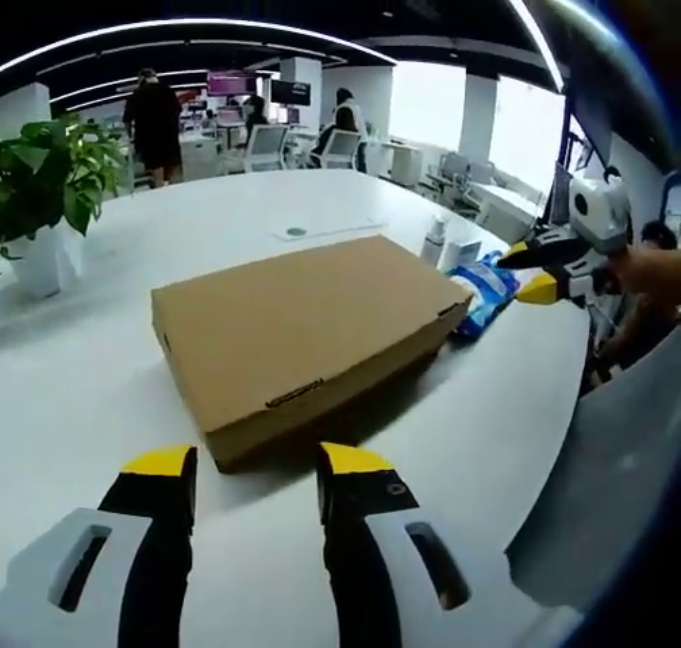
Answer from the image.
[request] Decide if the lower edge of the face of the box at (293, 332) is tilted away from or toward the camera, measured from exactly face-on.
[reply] Toward
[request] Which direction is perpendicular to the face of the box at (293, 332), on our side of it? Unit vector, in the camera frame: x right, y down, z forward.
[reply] (0.18, -0.74, -0.65)
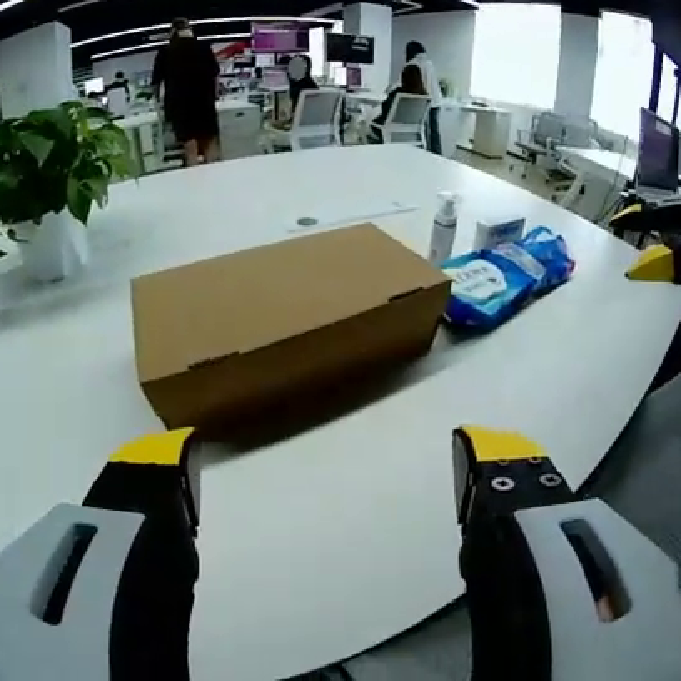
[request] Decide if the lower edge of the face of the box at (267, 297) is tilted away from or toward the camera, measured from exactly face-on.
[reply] Toward
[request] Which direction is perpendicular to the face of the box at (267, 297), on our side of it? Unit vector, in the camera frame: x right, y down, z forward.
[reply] (0.03, -0.73, -0.69)
